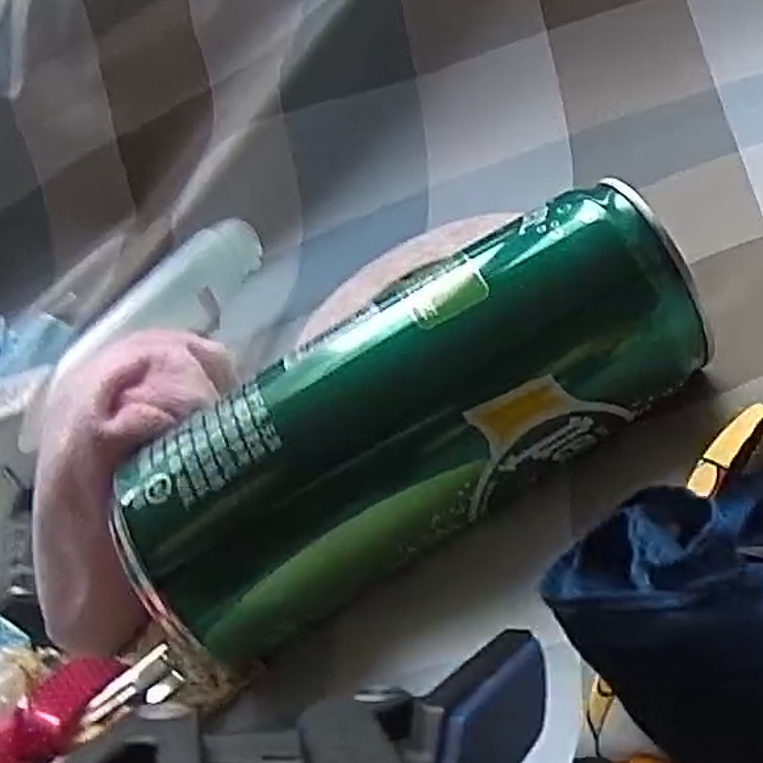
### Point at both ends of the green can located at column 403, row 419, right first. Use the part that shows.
column 676, row 249 and column 140, row 599

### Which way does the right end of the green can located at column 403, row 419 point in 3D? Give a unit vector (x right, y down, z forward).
x=0.85, y=-0.53, z=-0.01

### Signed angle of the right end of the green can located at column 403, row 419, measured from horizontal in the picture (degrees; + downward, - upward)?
-33

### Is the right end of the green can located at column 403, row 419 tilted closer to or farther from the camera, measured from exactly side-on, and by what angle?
Closer by 1 deg.

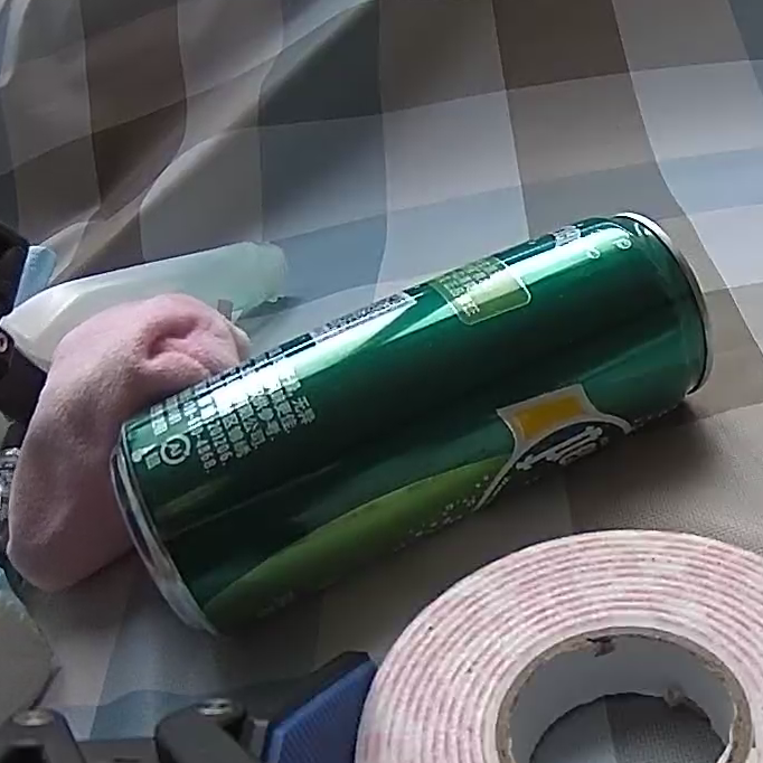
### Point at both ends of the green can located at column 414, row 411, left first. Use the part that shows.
column 139, row 552 and column 697, row 281

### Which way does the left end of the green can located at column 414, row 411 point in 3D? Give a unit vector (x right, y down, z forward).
x=-0.90, y=0.41, z=-0.15

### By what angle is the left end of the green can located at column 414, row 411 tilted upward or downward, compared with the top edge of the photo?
Down by 26 deg.

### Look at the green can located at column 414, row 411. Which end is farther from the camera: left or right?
Right.

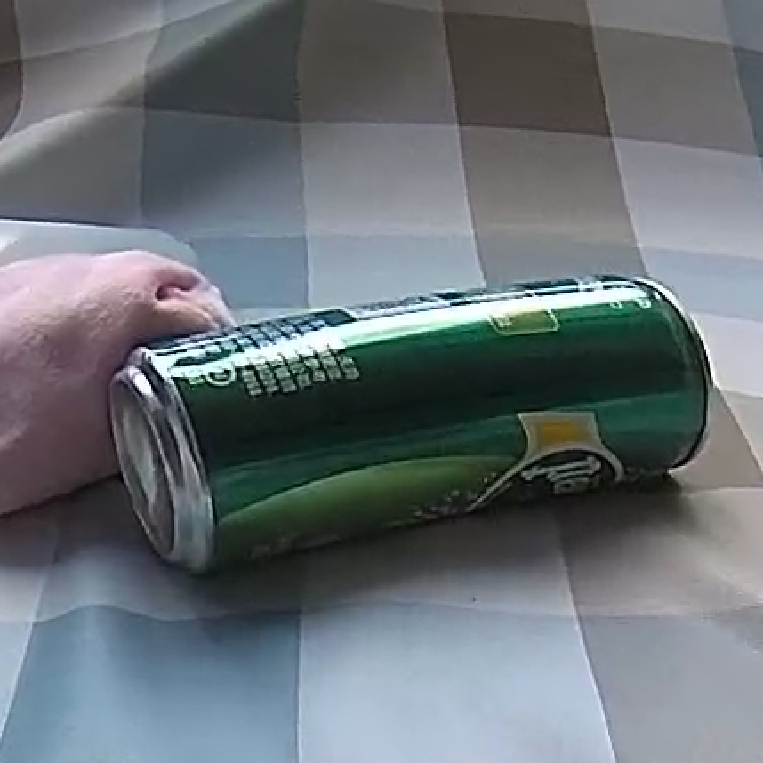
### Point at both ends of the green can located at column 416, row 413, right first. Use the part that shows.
column 710, row 371 and column 123, row 478

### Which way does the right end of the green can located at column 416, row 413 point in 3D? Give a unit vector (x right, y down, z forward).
x=0.89, y=-0.19, z=0.41

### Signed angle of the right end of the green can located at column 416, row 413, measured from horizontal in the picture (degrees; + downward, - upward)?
-10

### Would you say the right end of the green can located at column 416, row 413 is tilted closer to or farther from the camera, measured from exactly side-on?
Farther.

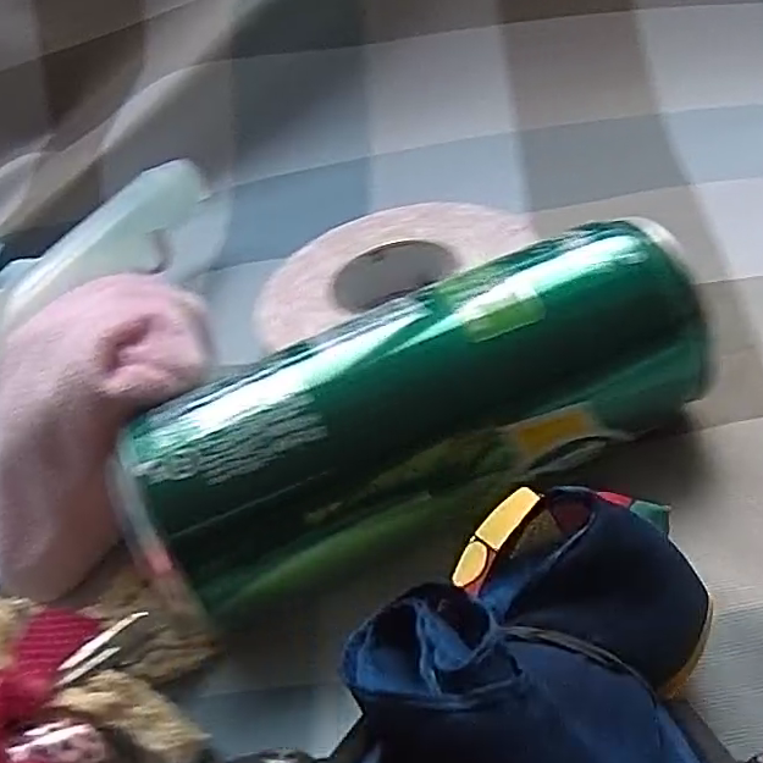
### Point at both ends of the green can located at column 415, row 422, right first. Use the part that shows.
column 702, row 300 and column 134, row 552

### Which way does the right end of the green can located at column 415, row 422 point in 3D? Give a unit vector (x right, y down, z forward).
x=0.91, y=-0.39, z=0.15

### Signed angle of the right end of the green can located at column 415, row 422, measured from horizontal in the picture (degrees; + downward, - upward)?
-24

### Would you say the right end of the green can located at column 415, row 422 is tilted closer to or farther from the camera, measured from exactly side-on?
Farther.

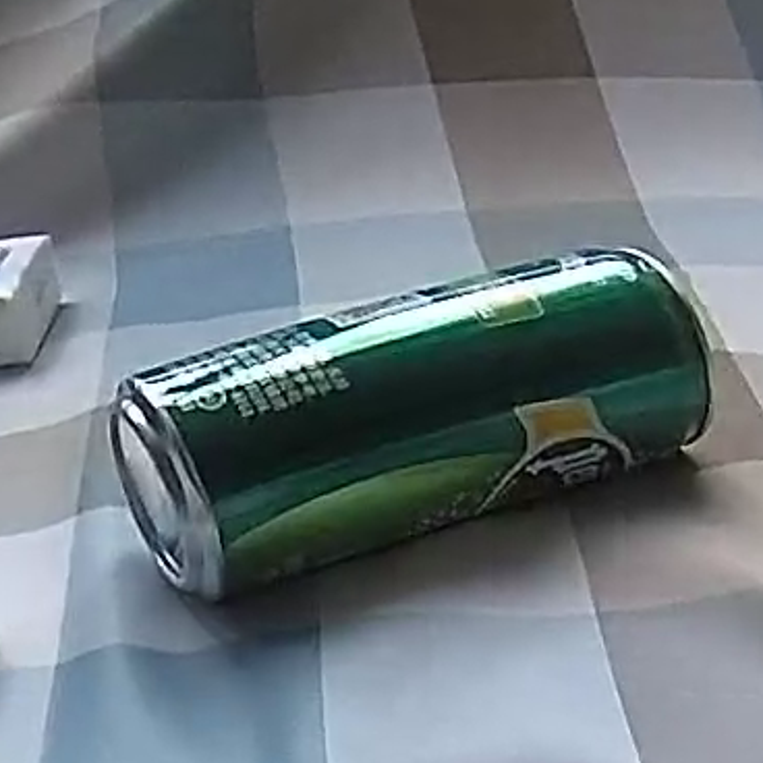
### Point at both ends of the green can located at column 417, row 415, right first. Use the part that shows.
column 705, row 337 and column 130, row 510

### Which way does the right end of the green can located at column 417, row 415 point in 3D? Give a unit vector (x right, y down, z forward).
x=0.88, y=-0.30, z=0.38

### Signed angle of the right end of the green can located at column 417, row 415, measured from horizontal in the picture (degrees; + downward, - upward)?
-17

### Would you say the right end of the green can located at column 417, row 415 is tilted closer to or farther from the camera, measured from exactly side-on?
Farther.

